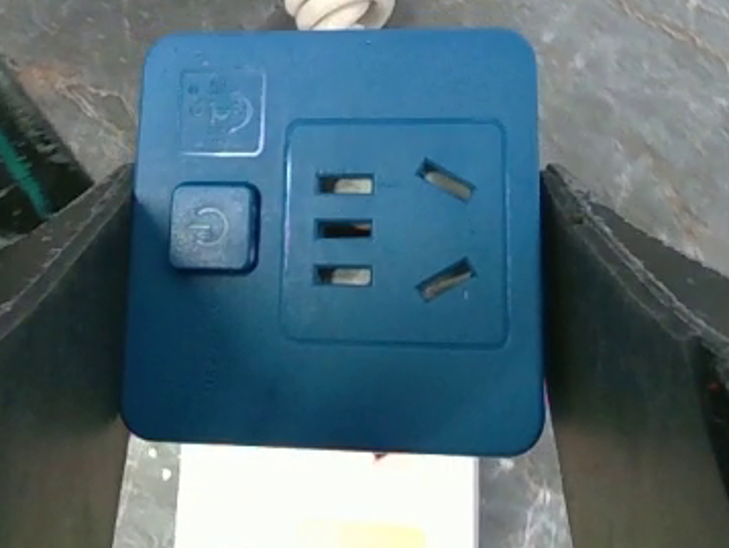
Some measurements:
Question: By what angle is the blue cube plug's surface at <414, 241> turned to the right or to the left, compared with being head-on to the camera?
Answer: Left by 3 deg.

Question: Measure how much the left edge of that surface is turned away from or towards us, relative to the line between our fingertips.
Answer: Away by 7 deg.

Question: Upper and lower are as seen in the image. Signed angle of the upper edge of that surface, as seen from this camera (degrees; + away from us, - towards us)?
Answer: 3

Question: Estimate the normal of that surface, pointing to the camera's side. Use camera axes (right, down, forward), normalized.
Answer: x=-0.11, y=-0.01, z=-0.99

